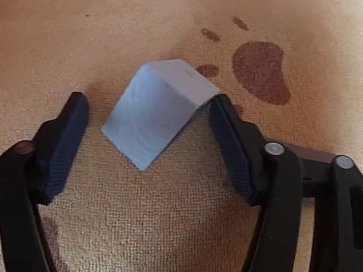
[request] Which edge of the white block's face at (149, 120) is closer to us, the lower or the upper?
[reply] the upper edge
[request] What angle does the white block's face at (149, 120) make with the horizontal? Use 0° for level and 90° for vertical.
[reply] 47°
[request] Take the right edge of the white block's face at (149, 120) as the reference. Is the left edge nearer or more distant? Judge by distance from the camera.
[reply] more distant
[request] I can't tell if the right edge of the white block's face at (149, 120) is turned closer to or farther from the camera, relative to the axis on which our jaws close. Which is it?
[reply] closer to the camera
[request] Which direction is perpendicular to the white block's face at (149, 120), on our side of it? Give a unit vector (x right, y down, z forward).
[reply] [-0.39, 0.33, -0.86]
